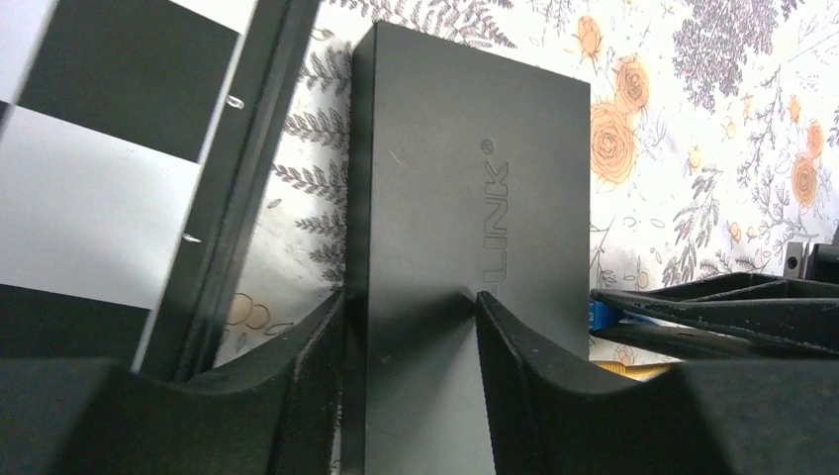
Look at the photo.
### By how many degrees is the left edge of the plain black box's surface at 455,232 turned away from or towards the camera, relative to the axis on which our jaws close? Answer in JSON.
{"direction": "towards", "degrees": 25}

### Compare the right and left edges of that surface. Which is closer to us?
The left edge.

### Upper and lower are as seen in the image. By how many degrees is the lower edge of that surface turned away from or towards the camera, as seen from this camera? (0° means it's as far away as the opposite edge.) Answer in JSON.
{"direction": "towards", "degrees": 4}

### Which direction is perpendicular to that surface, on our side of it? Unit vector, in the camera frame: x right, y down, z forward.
x=0.42, y=-0.04, z=-0.91

